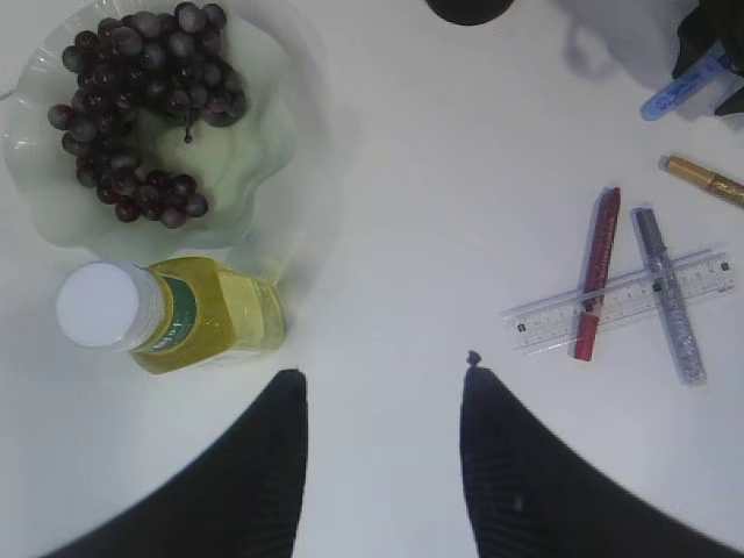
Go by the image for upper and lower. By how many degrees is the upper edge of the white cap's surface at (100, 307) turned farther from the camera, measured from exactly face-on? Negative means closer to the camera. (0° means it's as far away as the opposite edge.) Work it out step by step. Normal (right, down, forward): [-0.06, -0.08, -0.99]
Result: 3
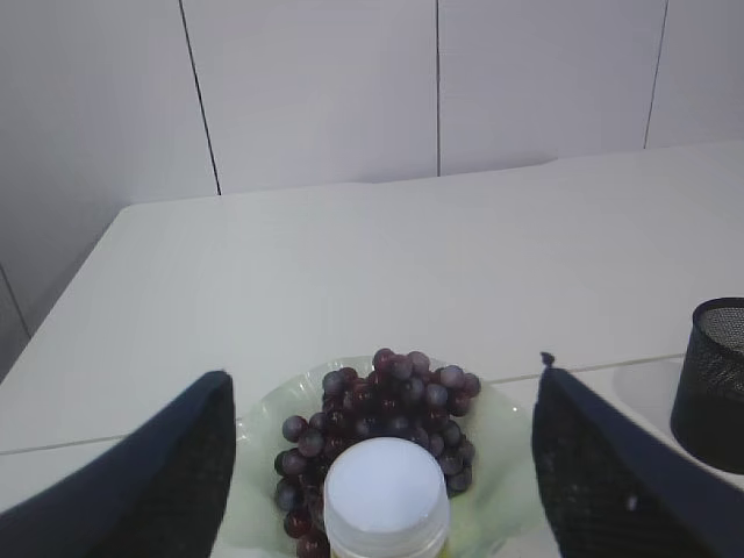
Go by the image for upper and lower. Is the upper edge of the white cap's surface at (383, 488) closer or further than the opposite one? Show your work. Normal (right, down, forward): [-0.07, -0.83, -0.55]
Result: Further.
